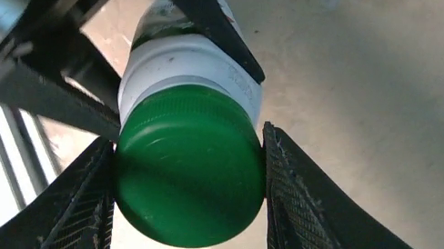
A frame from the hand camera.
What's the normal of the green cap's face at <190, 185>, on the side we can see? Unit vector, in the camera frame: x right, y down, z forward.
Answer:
x=0.06, y=0.45, z=-0.89
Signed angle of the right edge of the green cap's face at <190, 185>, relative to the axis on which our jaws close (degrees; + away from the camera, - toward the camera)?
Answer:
-1
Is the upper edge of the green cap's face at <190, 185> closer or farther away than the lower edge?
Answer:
Closer.
